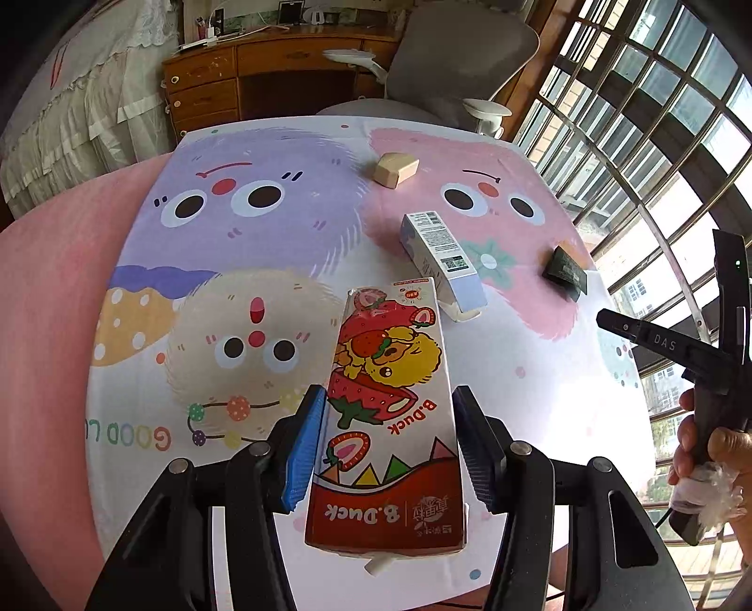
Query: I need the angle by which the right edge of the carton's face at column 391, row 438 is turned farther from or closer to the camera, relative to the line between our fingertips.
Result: 7 degrees closer to the camera.
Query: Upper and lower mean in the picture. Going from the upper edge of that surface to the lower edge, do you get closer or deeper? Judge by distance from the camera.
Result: Closer.
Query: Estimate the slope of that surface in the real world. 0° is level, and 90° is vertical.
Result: 27 degrees.
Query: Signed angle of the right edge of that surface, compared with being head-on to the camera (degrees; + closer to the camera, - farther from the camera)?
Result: 6
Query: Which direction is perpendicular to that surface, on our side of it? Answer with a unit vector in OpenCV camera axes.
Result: x=-0.13, y=-0.77, z=-0.62
